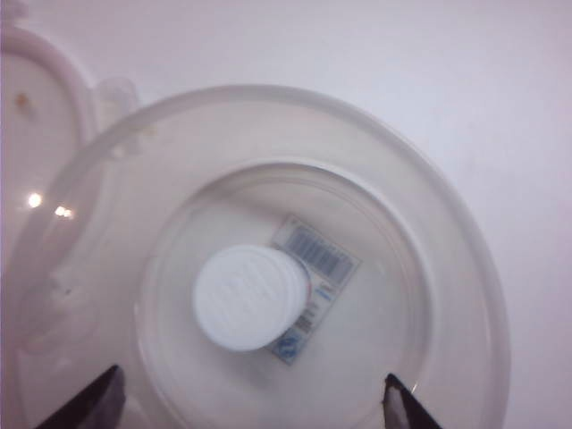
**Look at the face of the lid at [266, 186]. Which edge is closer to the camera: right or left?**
right

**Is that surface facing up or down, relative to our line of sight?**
up

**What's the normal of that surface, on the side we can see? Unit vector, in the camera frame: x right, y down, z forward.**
[-0.19, -0.12, -0.97]

